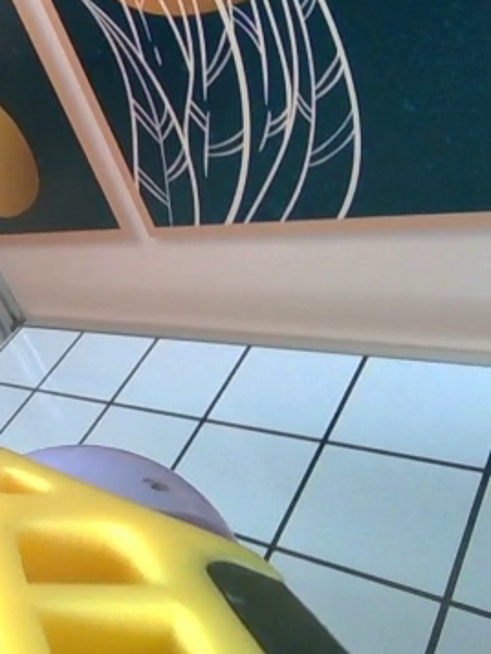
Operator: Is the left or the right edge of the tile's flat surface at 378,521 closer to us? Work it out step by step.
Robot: Normal (right, down, forward): [-0.29, -0.77, -0.57]
Result: Right.
